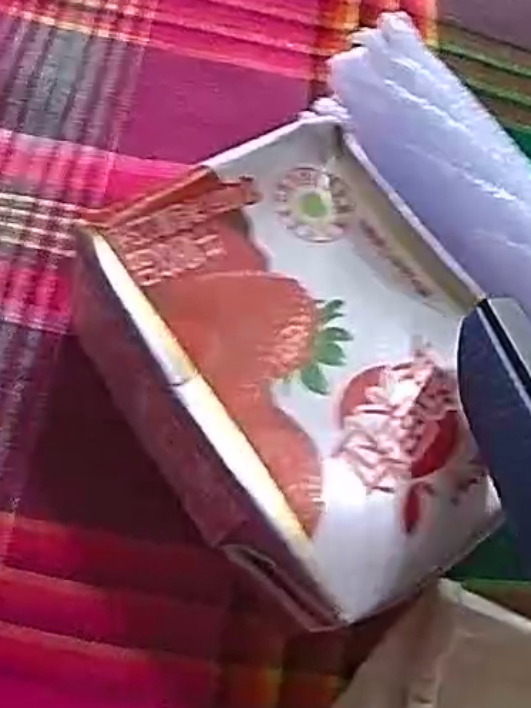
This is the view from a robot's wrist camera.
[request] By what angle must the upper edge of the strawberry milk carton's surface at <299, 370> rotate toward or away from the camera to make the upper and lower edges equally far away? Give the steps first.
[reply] Normal (right, down, forward): (0.22, -0.40, -0.89)
Result: turn it 24° toward the camera
